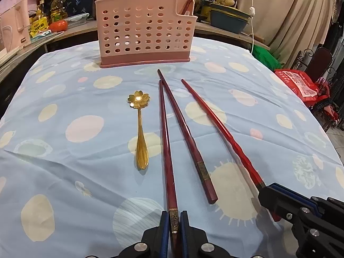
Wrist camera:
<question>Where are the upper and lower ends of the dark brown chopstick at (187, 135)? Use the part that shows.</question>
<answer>(157, 69) and (214, 203)</answer>
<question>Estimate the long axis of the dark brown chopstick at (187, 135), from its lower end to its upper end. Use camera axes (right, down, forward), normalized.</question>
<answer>(-0.25, -0.70, 0.67)</answer>
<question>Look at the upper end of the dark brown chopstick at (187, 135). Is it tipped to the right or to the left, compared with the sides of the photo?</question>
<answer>to the left</answer>
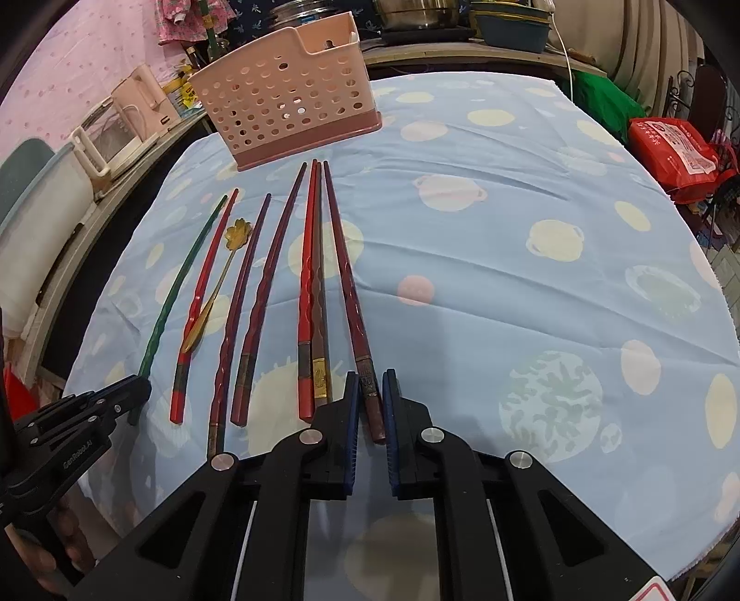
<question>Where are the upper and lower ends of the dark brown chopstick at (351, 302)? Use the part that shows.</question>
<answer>(325, 161) and (381, 442)</answer>
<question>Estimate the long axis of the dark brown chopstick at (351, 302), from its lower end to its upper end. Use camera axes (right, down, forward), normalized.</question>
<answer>(-0.19, -0.79, 0.58)</answer>
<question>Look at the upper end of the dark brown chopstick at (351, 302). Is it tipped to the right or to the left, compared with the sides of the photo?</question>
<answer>to the left</answer>
